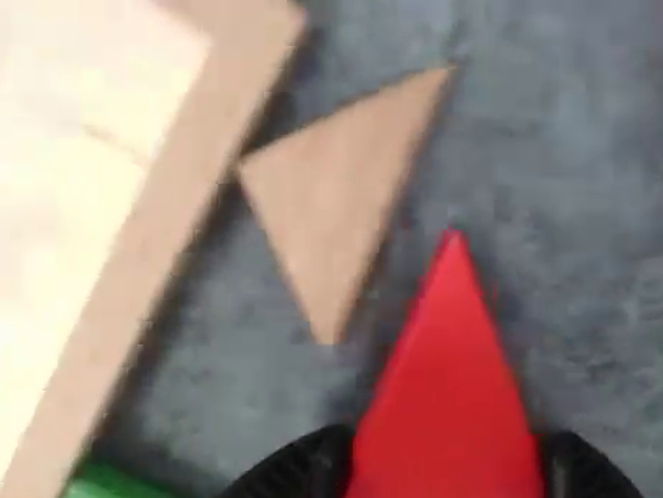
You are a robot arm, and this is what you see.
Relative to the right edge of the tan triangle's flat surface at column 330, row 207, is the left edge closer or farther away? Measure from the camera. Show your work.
Normal (right, down, forward): (-0.14, 0.24, -0.96)
Result: Farther away

